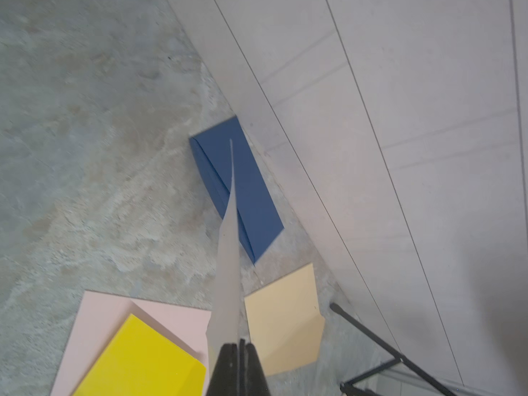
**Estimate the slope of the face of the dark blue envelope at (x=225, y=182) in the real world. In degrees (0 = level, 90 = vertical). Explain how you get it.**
Normal (right, down, forward): (0.75, -0.16, -0.65)
Up: (0.74, -0.15, -0.65)
Result: 1 degree.

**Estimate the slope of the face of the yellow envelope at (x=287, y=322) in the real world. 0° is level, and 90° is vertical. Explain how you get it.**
Normal (right, down, forward): (0.74, -0.16, -0.65)
Up: (0.74, -0.15, -0.65)
Result: 0 degrees.

